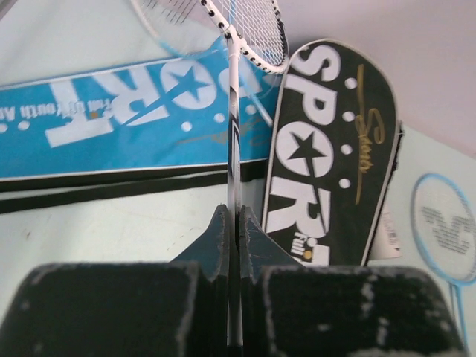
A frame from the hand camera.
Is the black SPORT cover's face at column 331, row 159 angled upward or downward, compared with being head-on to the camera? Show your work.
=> Normal (right, down, forward): (0.26, -0.28, -0.92)
Result: Up
